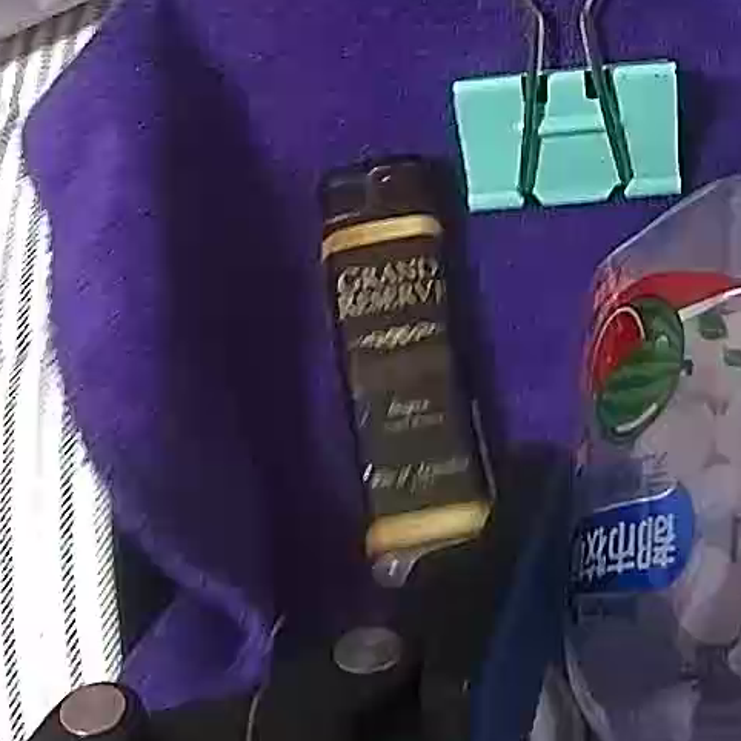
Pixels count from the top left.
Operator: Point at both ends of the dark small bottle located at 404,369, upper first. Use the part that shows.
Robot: 370,159 and 449,576
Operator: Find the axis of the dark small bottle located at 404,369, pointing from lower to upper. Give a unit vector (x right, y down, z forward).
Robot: (-0.15, -0.89, 0.42)
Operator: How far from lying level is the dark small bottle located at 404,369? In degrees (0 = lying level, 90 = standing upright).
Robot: 0°
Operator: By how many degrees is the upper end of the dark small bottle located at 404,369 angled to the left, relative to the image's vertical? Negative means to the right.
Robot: 11
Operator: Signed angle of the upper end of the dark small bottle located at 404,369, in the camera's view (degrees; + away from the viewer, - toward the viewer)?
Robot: 26
